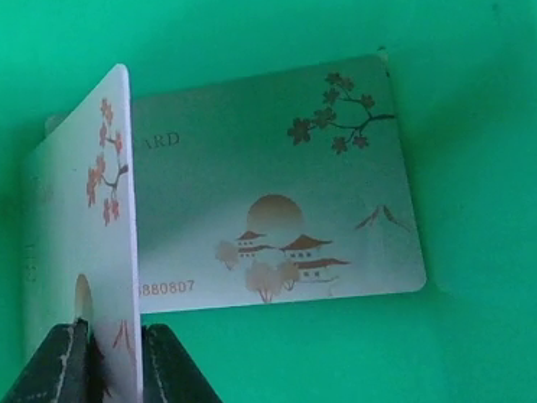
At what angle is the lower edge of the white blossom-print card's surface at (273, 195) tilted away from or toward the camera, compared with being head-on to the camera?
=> 3 degrees toward the camera
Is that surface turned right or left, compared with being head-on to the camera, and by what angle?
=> 2 degrees left
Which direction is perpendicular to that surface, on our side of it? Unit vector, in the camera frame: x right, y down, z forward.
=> [-0.05, -0.05, -1.00]
